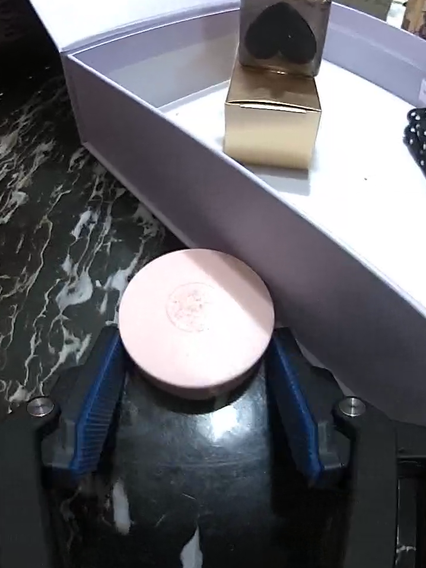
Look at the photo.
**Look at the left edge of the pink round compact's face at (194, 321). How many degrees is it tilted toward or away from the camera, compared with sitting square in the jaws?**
away from the camera by 3 deg

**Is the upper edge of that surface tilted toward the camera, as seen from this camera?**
no

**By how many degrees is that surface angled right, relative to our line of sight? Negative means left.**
-3

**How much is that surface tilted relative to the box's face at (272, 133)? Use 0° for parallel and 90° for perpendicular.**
86 deg

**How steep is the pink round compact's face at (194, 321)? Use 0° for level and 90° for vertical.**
1 deg

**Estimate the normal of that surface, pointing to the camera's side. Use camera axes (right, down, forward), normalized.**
x=-0.01, y=-0.50, z=-0.86

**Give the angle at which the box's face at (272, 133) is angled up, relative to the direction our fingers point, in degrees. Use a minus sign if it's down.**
-34

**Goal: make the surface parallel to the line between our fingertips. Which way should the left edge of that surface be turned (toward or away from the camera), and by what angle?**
turn it toward the camera by 9 deg

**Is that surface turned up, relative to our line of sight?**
no

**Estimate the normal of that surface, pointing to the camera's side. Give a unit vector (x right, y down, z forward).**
x=-0.13, y=0.82, z=-0.56

